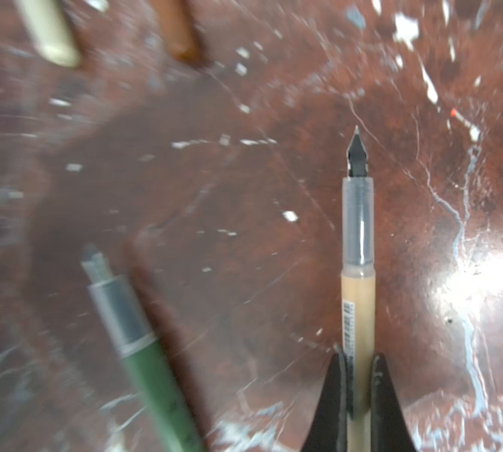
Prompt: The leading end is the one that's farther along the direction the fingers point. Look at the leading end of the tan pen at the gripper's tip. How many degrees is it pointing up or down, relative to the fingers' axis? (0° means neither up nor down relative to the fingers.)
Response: Up by 67°.

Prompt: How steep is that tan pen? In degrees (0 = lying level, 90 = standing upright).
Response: 1°.

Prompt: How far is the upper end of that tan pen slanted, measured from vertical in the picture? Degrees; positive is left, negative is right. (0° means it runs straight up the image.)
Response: 2

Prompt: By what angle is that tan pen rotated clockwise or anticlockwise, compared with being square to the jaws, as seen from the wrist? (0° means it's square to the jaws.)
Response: Anticlockwise by 2°.

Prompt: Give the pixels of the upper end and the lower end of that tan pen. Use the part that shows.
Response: (353, 127) and (362, 451)

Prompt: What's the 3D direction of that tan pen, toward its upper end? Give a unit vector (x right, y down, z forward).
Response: [-0.05, -1.00, -0.06]

